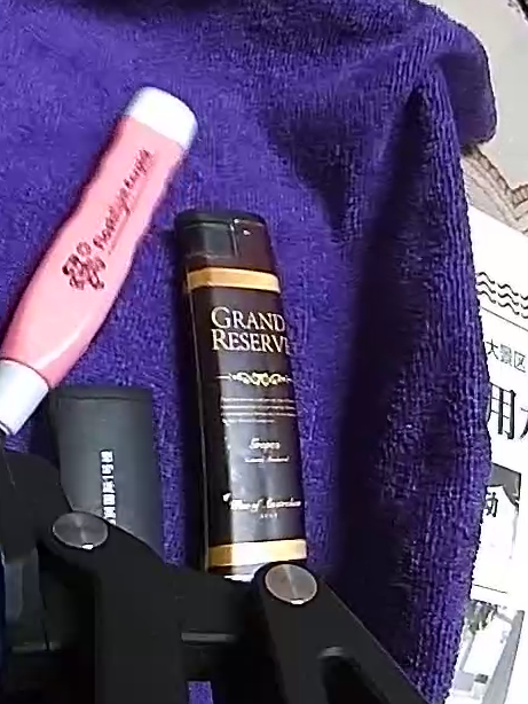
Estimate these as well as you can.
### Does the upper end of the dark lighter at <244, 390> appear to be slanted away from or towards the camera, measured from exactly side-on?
Away from the camera

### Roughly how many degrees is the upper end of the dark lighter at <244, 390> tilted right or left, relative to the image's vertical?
7 degrees left

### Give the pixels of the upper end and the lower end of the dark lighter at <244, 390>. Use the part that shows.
<214, 206> and <257, 575>

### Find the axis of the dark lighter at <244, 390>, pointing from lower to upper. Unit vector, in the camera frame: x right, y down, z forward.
x=-0.17, y=-0.94, z=0.31

